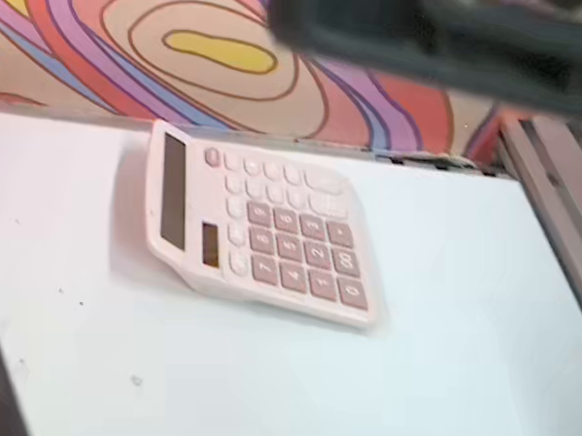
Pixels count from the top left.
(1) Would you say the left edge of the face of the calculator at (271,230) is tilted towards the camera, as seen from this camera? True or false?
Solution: true
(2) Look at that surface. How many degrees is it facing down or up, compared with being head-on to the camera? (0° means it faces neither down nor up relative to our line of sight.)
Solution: 41° up
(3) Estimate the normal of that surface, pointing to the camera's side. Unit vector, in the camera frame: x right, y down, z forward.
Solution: (0.26, -0.65, -0.72)
